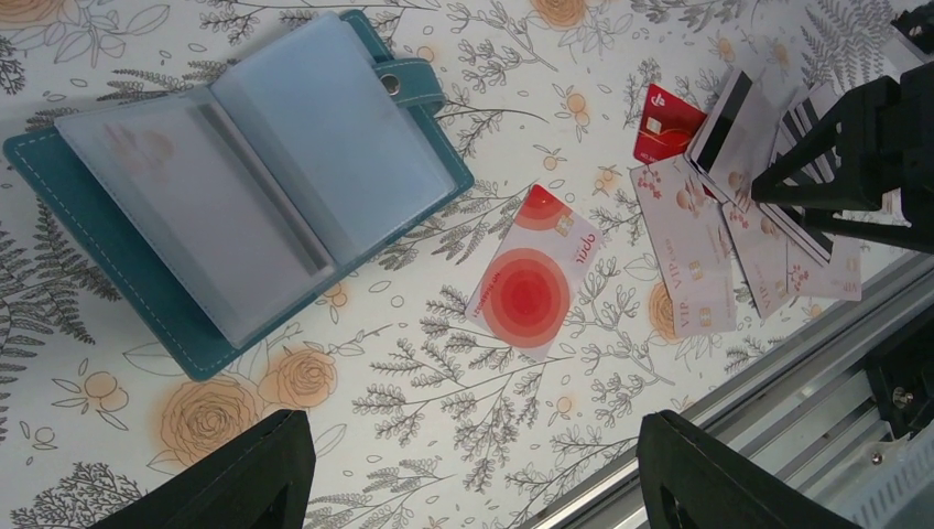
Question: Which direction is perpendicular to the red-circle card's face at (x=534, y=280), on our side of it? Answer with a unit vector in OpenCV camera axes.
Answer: x=0.36, y=-0.07, z=-0.93

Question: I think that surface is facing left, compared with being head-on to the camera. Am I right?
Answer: no

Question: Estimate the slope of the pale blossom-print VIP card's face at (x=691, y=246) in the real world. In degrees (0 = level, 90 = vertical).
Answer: 0°

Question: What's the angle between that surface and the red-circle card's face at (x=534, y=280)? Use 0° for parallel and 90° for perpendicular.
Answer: 0°

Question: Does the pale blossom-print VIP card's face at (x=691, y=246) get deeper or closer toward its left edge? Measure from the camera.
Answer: closer

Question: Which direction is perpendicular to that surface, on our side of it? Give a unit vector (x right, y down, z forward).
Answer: x=0.36, y=-0.06, z=-0.93

